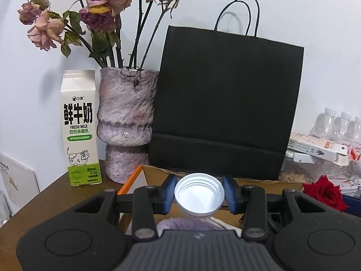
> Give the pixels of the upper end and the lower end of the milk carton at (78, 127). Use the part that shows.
(77, 70) and (87, 185)
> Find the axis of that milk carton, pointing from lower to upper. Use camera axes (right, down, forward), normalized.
(0.04, -0.96, -0.28)
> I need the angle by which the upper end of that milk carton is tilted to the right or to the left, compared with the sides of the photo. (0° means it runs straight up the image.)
5° to the left
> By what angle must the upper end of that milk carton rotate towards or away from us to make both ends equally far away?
turn it 15° away from us
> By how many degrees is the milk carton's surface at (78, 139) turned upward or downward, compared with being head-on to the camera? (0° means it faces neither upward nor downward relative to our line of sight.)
18° downward
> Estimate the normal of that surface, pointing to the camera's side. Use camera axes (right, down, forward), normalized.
(0.48, 0.29, -0.83)
